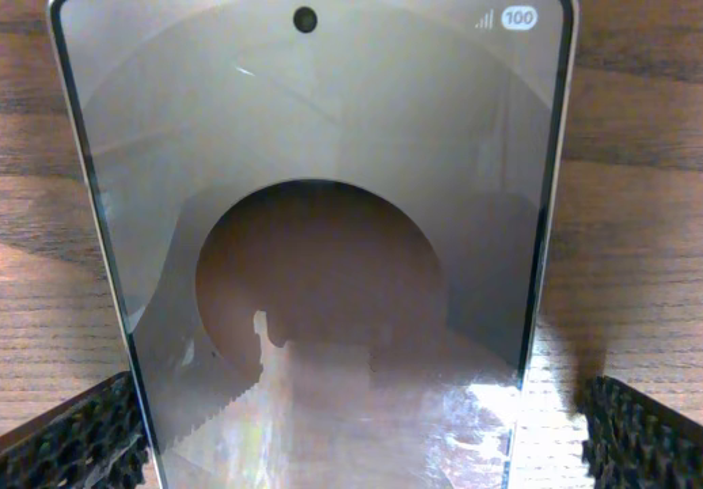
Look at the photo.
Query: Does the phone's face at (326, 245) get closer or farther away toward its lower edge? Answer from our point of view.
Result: Farther away.
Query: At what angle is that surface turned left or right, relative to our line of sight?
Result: 8° left.
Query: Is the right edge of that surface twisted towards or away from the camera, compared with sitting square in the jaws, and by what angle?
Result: 1° towards.
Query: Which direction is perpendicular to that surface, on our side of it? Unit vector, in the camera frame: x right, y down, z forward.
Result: [-0.08, 0.37, -0.93]
